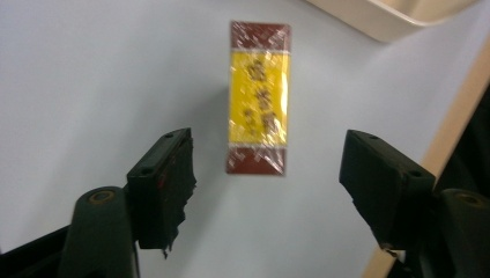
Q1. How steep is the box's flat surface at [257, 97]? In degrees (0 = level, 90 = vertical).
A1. 2°

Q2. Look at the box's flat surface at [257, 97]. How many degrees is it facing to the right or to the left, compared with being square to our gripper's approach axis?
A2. to the left by 1°

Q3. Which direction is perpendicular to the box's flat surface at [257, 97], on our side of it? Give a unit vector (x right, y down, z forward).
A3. x=-0.01, y=0.01, z=-1.00

